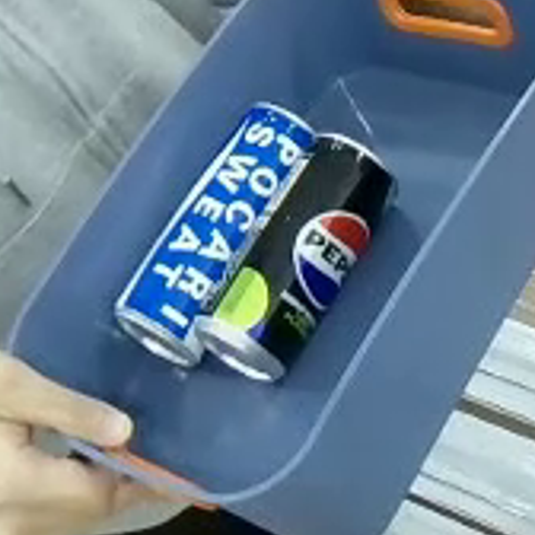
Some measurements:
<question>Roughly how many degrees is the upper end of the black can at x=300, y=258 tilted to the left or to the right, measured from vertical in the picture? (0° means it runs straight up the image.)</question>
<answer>32° to the right</answer>
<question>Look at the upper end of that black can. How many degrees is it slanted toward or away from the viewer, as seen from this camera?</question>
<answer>15° away from the viewer</answer>
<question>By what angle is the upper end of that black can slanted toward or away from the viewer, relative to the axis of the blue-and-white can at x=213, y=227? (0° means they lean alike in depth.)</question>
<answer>4° toward the viewer</answer>
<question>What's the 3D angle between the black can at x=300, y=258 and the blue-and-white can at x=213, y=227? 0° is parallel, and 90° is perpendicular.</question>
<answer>5°</answer>
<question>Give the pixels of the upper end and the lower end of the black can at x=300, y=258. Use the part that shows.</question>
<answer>x=370, y=150 and x=232, y=368</answer>
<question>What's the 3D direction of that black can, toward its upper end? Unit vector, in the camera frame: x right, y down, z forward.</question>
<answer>[0.52, -0.82, 0.24]</answer>
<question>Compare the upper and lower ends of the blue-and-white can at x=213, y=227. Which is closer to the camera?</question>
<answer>The lower end</answer>
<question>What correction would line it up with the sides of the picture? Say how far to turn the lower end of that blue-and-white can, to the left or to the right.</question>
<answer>Turn it 32° to the right</answer>
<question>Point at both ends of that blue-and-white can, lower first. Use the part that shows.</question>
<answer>x=141, y=345 and x=290, y=112</answer>
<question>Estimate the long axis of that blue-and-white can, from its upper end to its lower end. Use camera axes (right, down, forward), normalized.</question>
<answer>[-0.50, 0.81, -0.31]</answer>
